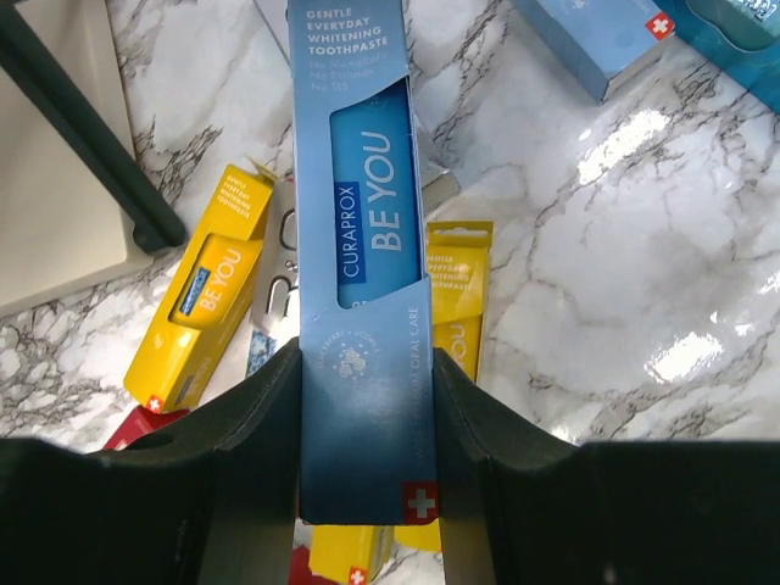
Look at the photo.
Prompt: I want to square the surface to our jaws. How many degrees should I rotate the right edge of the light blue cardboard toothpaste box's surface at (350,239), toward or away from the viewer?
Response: turn it toward the viewer by 5 deg

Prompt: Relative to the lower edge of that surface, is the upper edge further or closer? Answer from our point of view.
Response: further

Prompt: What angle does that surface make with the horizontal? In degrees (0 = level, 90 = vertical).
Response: 25 deg

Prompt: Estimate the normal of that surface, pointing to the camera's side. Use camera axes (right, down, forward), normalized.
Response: (0.08, -0.23, -0.97)

